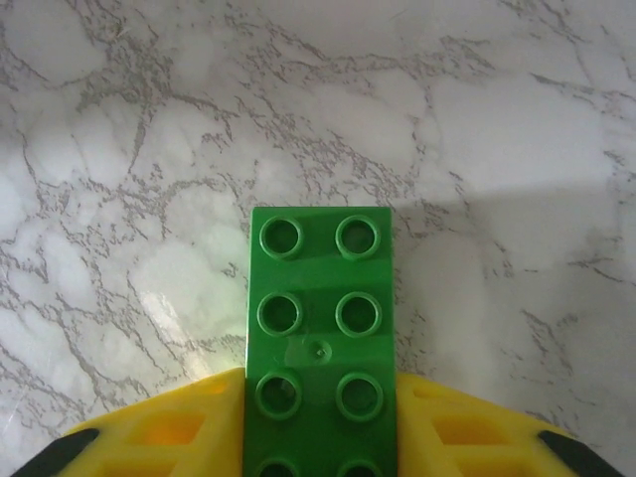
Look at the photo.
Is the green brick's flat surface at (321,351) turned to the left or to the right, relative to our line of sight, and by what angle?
2° left
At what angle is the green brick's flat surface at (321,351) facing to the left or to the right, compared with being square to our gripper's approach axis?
2° left
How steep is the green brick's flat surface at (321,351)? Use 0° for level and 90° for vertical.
3°
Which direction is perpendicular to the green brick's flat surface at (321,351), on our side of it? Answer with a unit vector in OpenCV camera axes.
x=-0.04, y=-0.17, z=-0.98
